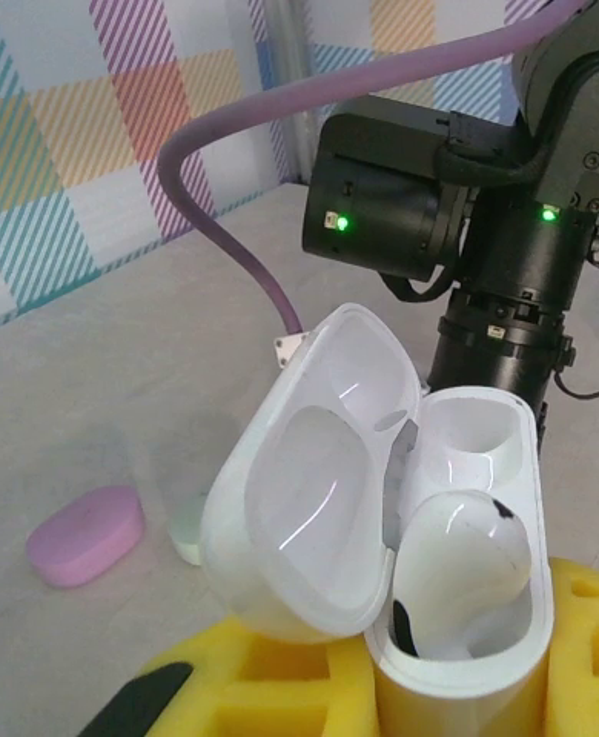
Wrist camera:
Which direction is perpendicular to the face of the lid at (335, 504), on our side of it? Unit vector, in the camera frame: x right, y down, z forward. [0.64, -0.56, -0.53]
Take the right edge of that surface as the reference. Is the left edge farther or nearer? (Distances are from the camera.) nearer
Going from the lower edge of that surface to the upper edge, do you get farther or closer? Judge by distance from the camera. farther
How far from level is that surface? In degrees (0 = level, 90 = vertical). 48°
